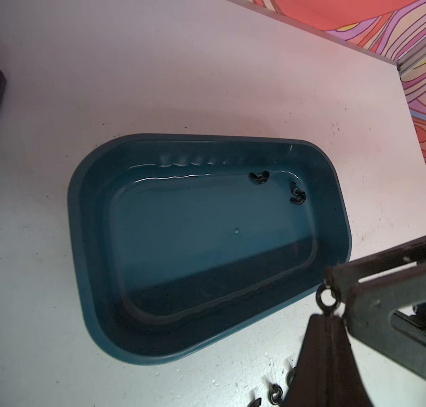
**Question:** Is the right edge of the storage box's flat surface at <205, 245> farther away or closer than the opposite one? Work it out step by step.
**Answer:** Normal (right, down, forward): x=0.21, y=-0.22, z=-0.95
Result: Farther away.

